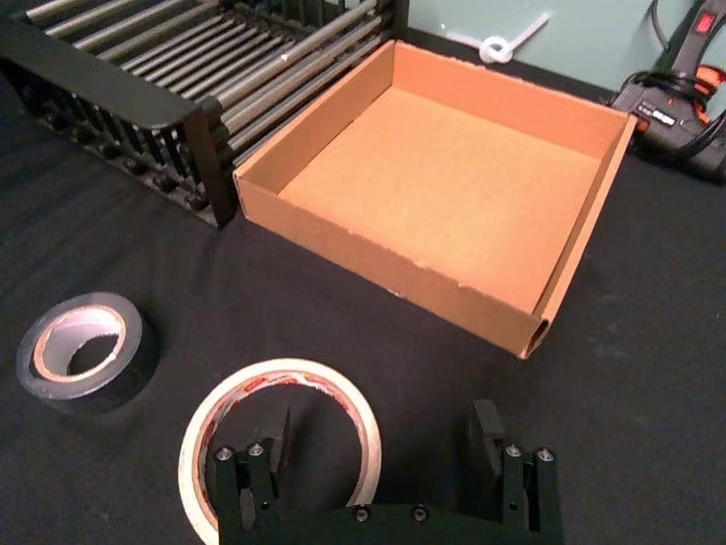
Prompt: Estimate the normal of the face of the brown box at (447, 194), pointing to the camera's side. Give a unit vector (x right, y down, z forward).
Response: x=0.00, y=-0.60, z=-0.80

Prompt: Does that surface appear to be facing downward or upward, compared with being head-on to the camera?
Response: upward

